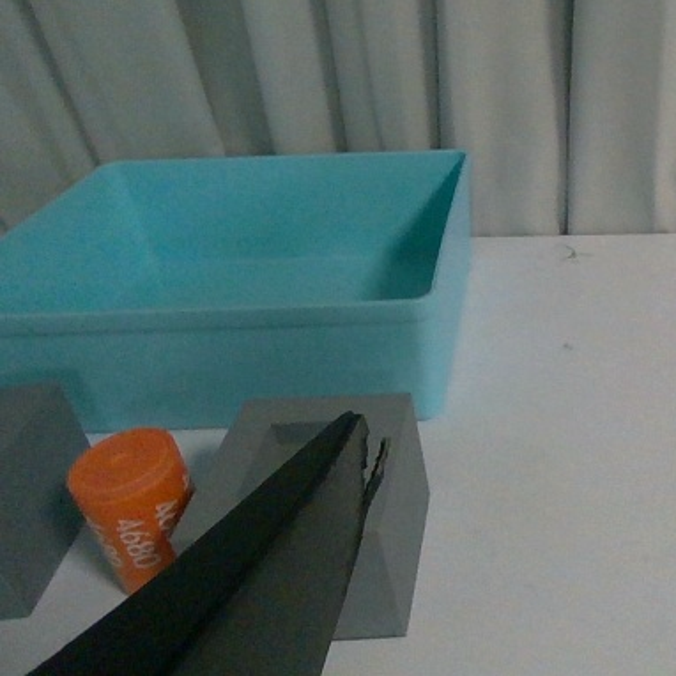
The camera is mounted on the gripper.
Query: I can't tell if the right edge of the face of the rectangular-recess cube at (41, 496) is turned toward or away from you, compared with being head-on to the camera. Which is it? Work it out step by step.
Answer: Normal (right, down, forward): [0.97, -0.03, -0.23]
Result: away
